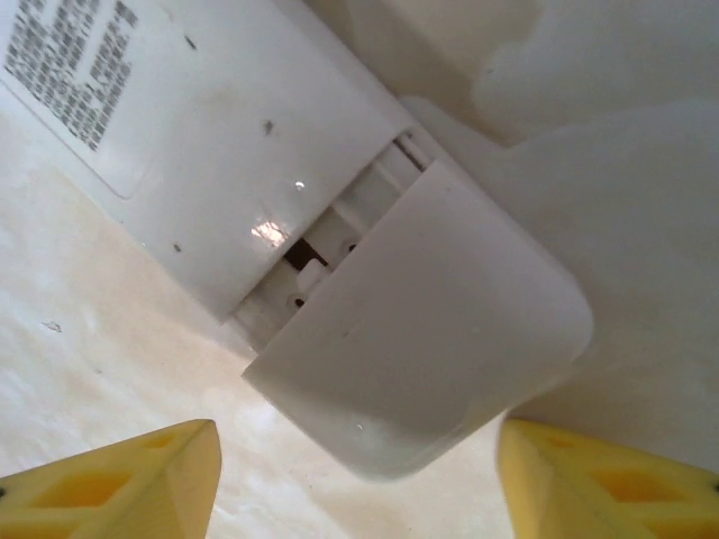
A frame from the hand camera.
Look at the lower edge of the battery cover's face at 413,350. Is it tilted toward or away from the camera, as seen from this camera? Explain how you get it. Normal (right, down, forward): [-0.18, 0.29, -0.94]
Result: Away from the camera.
